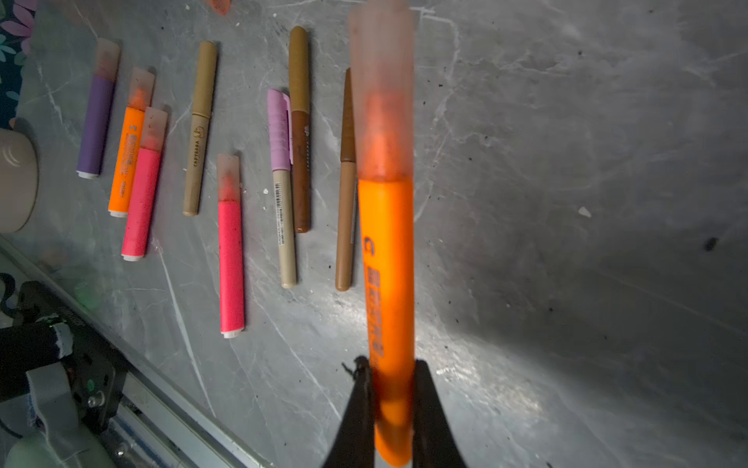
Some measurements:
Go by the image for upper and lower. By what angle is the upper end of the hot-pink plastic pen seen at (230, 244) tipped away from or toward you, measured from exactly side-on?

3° away

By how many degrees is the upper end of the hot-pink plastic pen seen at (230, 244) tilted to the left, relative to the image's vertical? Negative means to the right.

2

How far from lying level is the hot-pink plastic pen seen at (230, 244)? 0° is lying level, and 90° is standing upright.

1°

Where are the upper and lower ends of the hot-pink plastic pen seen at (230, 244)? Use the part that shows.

(227, 154) and (233, 337)

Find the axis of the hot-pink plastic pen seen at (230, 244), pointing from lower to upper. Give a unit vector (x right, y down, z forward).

[-0.08, -1.00, 0.06]

